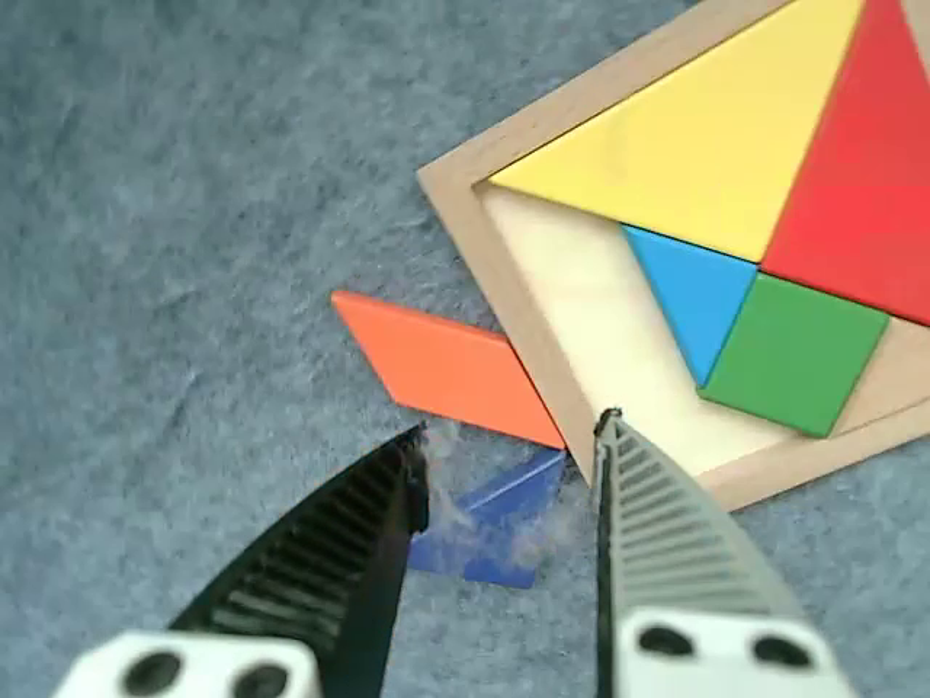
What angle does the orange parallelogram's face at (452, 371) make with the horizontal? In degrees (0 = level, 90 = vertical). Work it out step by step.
Normal (right, down, forward): x=-0.07, y=0.29, z=-0.95
Up: x=-0.07, y=0.31, z=-0.95
Result: 1°
